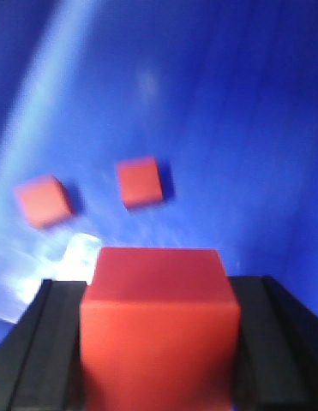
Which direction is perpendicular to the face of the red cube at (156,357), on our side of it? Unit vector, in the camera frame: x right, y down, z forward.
x=0.10, y=0.36, z=-0.93

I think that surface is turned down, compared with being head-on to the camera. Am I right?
Yes

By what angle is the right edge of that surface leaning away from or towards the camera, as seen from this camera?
7° away from the camera

